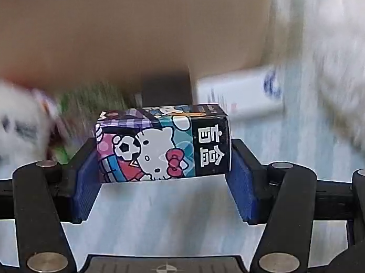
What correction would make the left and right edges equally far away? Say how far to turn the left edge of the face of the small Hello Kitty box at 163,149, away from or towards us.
Turn it 6 degrees away from us

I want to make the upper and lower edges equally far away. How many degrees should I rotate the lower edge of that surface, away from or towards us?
Turn it 10 degrees towards us

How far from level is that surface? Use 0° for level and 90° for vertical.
38 degrees

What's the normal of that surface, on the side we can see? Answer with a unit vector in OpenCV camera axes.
(0.15, 0.13, -0.98)

